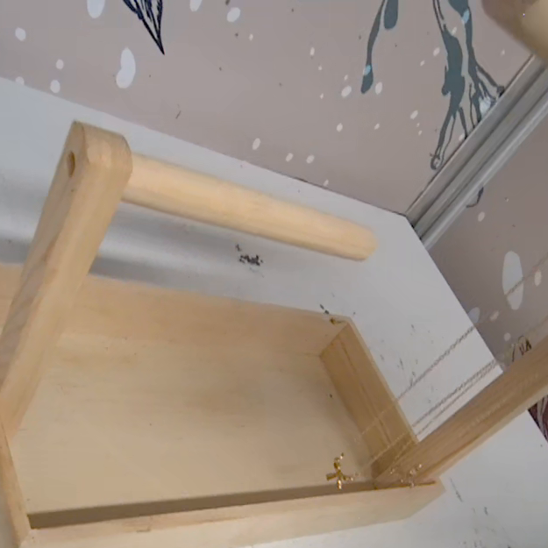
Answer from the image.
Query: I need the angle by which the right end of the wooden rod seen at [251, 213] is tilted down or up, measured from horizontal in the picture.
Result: down by 17 degrees
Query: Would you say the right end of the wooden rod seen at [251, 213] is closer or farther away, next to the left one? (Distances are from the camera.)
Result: farther away
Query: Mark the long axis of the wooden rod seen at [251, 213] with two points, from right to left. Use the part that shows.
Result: [374, 251] and [126, 175]
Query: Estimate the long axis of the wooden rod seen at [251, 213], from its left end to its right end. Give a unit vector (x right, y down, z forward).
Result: x=0.71, y=0.15, z=0.68
